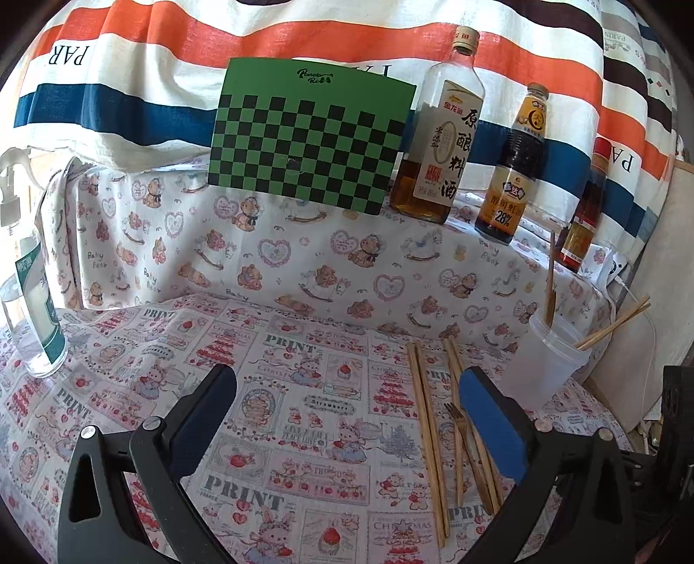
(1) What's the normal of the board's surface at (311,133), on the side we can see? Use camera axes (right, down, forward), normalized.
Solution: [-0.01, 0.51, -0.86]
